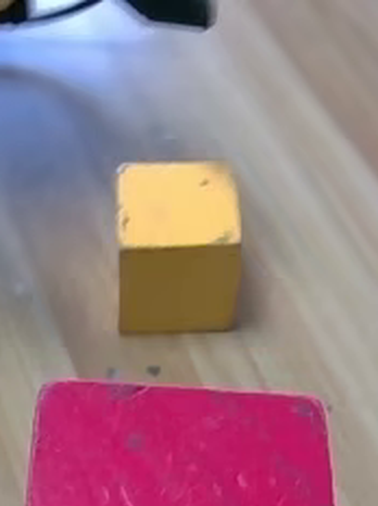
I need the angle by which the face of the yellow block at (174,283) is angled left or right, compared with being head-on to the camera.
6 deg right.

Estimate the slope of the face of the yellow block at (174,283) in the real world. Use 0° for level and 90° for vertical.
88 deg.

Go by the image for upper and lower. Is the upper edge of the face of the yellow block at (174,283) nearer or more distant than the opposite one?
Nearer.

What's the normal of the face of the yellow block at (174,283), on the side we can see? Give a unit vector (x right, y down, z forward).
x=0.09, y=0.65, z=-0.76

